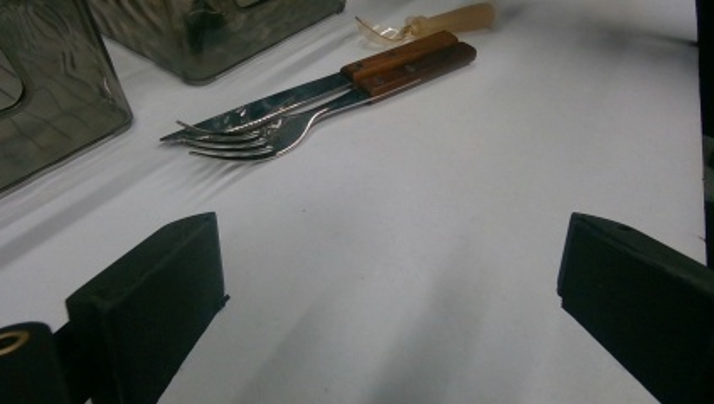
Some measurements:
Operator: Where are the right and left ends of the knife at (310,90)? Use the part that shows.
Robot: (456,34) and (164,148)
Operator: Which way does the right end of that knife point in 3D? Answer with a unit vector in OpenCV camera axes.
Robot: x=0.78, y=-0.45, z=0.43
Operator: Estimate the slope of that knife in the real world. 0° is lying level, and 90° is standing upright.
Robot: 3 degrees.
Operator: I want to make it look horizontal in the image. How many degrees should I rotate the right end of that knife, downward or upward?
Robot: Turn it 21 degrees down.
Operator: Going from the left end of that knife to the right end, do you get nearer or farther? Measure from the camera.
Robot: Farther.
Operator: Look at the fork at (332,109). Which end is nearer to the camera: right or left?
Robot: Left.
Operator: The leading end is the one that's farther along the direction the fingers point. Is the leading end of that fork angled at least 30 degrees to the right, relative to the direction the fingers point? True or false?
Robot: True.
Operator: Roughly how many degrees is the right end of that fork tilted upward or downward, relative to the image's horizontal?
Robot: 24 degrees up.
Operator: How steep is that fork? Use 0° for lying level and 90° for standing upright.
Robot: 3 degrees.
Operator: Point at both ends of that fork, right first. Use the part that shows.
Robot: (474,45) and (194,171)
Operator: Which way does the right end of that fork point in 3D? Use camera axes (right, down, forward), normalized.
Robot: x=0.77, y=-0.47, z=0.43
